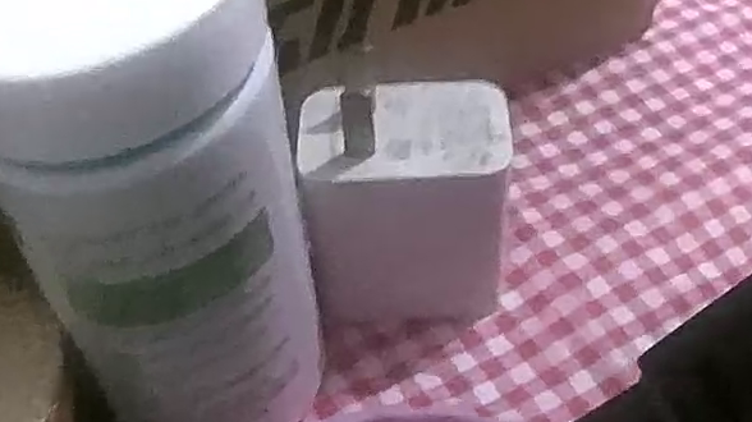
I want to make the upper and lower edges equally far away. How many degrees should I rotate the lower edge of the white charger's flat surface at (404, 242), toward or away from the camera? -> turn it toward the camera by 48°
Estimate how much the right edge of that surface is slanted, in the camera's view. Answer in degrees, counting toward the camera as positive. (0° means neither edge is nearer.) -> -5
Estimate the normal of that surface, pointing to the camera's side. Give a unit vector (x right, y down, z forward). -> x=0.03, y=0.72, z=-0.69
